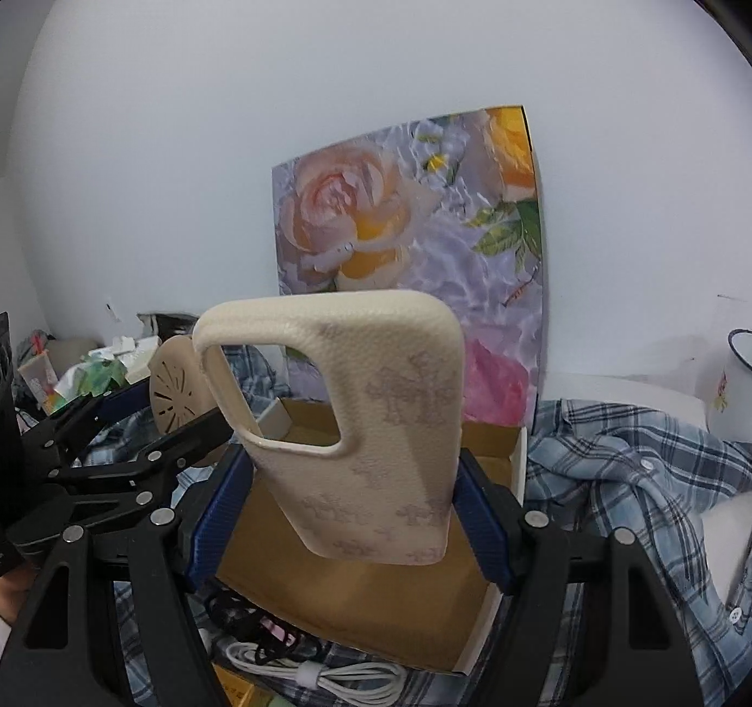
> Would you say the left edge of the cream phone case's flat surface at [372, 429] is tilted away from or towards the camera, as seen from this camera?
Away.
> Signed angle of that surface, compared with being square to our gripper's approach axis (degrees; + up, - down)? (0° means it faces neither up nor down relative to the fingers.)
-19
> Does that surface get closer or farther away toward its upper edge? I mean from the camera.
Closer.
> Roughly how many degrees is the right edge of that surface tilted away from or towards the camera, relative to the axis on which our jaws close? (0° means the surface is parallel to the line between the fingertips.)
Towards by 11°.
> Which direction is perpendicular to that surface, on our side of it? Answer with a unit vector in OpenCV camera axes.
x=-0.12, y=0.53, z=-0.84
